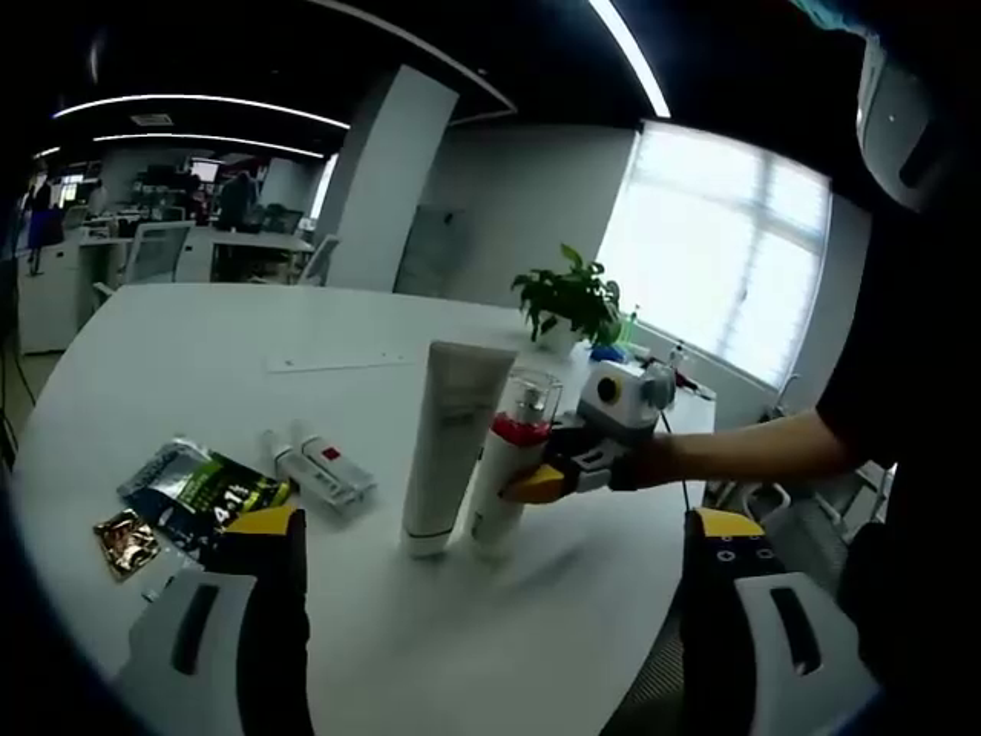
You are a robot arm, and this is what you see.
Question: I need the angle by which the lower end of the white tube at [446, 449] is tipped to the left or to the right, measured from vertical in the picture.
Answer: To the left by 16 deg.

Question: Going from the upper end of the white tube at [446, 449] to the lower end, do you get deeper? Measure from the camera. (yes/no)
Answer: Yes.

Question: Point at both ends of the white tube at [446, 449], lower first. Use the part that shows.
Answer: [417, 557] and [478, 341]

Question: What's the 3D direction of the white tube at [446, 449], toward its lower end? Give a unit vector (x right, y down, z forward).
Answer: (-0.29, 0.91, 0.30)

